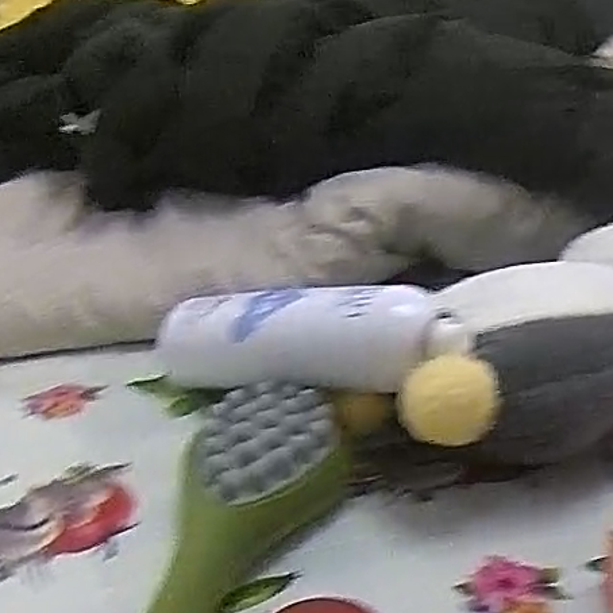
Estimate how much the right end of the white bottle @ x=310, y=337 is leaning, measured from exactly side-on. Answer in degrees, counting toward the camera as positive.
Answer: 42
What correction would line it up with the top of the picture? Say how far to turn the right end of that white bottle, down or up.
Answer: Turn it 2° down.
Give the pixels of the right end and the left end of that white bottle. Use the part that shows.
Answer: x=466, y=337 and x=156, y=346
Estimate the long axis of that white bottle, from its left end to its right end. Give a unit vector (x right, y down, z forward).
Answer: (0.75, 0.01, -0.66)
